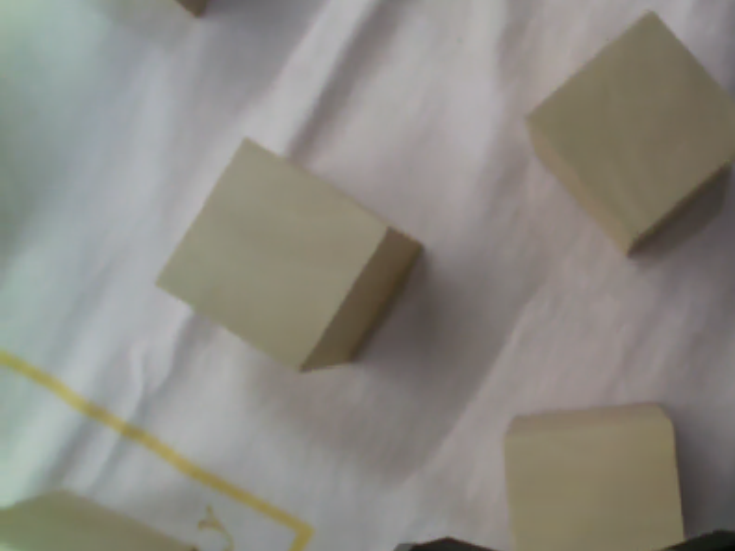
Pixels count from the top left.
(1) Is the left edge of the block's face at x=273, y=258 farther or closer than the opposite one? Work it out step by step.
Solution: Normal (right, down, forward): (-0.25, -0.06, -0.97)
Result: farther
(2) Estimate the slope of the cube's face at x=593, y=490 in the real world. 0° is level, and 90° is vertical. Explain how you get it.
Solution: Normal (right, down, forward): (-0.25, -0.08, -0.96)
Up: (-0.24, -0.06, -0.97)
Result: 1 degree
